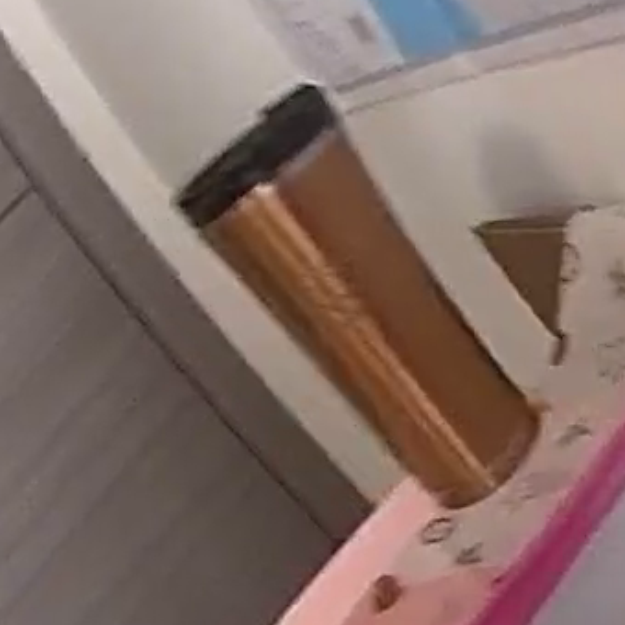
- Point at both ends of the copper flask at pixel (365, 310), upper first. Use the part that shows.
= (234, 133) and (504, 483)
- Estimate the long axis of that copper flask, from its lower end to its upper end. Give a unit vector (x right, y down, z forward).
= x=-0.62, y=-0.74, z=-0.26
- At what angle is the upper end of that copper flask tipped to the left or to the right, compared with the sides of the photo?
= Left by 38°.
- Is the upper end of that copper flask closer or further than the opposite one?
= Closer.
